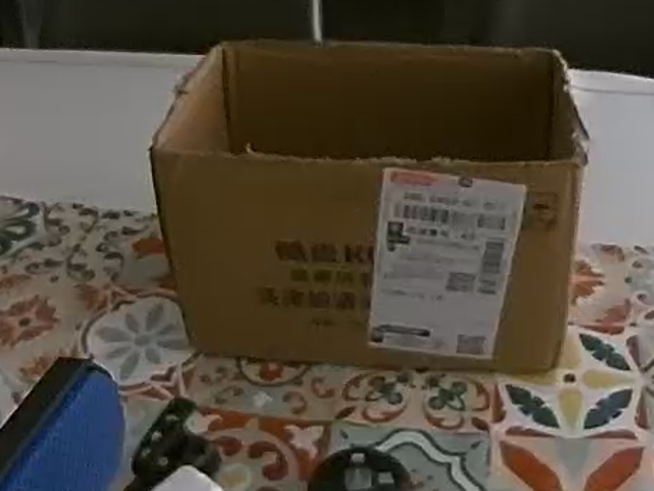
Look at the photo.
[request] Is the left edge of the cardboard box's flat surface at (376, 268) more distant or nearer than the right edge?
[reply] more distant
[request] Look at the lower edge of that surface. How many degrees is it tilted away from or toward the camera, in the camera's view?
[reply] away by 39°
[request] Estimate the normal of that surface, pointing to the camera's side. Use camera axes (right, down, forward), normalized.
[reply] x=-0.16, y=0.60, z=-0.78
